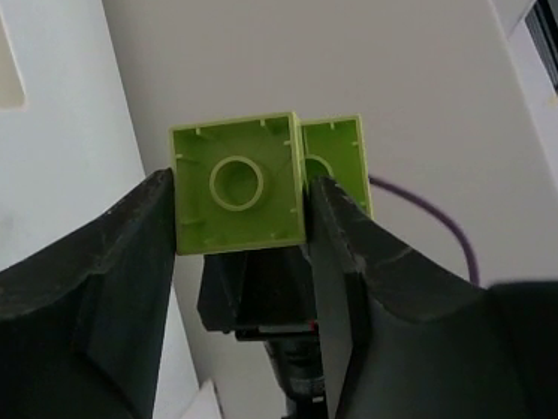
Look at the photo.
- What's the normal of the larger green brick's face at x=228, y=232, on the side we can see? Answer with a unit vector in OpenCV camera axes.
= x=-0.05, y=-0.04, z=-1.00
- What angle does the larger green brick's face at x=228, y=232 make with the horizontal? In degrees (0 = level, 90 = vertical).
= 85°
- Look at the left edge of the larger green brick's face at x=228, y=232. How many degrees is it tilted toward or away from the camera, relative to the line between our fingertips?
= 3° away from the camera
